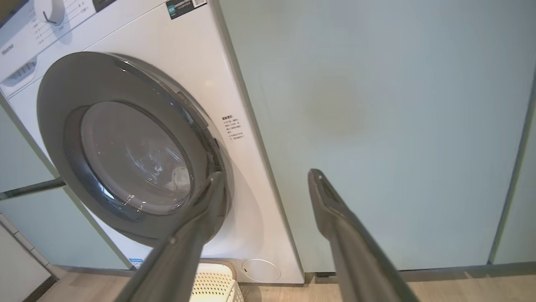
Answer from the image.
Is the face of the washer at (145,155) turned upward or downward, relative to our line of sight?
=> down
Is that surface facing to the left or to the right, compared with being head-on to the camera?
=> left
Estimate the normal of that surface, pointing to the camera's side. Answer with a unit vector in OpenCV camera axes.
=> (-0.24, 0.48, -0.84)
